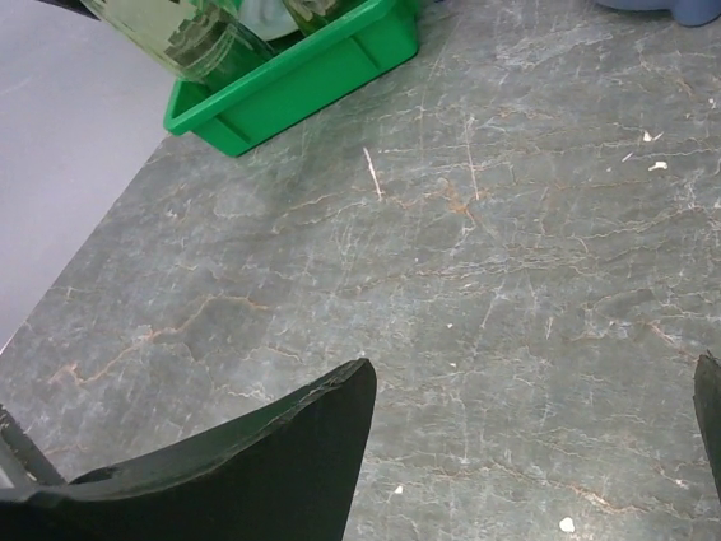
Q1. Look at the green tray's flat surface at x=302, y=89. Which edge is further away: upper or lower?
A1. Lower

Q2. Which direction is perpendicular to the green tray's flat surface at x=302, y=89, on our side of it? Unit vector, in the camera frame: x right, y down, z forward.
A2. [0.13, 0.87, -0.48]

